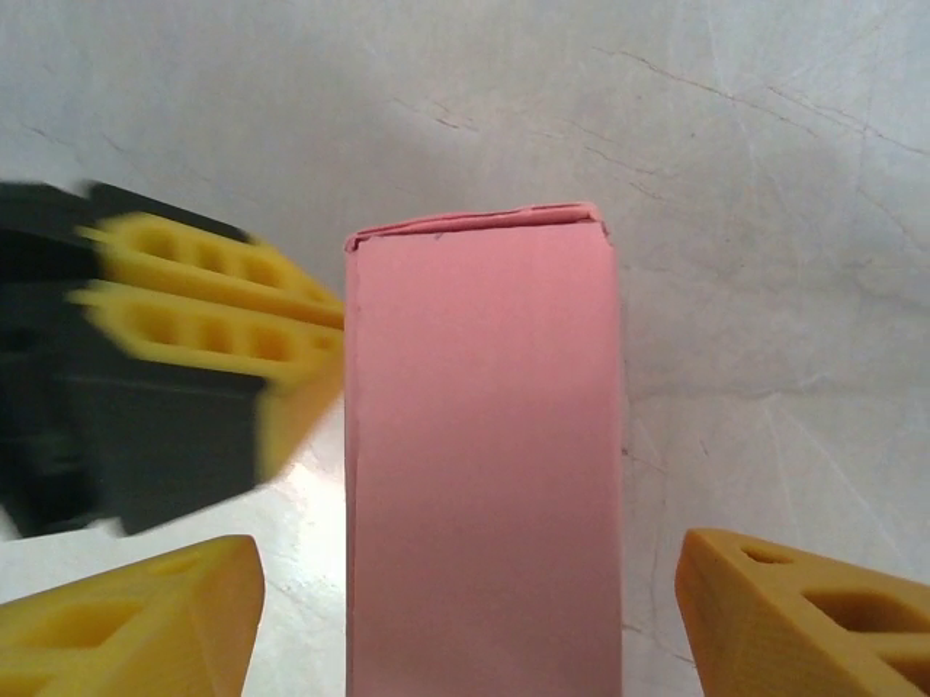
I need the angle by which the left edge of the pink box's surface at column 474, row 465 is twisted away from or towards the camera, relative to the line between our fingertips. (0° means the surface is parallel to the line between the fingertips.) 11 degrees away
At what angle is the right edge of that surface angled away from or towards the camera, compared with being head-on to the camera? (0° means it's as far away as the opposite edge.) 11 degrees towards
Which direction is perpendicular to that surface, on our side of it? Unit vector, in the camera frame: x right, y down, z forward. x=-0.20, y=-0.08, z=-0.98
